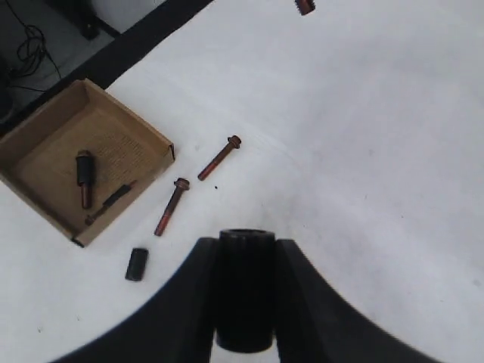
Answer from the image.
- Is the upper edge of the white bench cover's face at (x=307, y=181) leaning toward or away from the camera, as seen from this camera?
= Away from the camera.
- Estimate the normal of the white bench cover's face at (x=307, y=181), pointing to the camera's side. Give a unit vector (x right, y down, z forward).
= (0.03, -0.39, -0.92)
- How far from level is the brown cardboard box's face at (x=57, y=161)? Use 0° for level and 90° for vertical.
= 1°.
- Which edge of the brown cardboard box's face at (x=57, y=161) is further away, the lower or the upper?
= The upper edge.
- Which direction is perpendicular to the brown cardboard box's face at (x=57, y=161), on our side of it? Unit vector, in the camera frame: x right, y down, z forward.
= (0.04, -0.39, -0.92)
